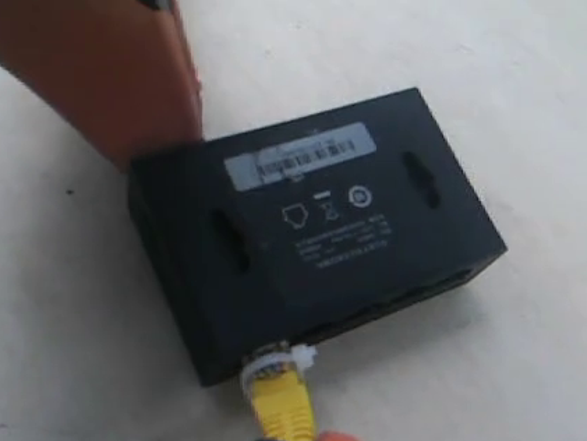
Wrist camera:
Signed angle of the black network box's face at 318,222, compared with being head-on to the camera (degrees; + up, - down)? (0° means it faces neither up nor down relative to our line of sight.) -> 28
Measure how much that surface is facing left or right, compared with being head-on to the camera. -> 19° right
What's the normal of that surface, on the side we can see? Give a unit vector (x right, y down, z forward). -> [0.25, -0.46, -0.85]
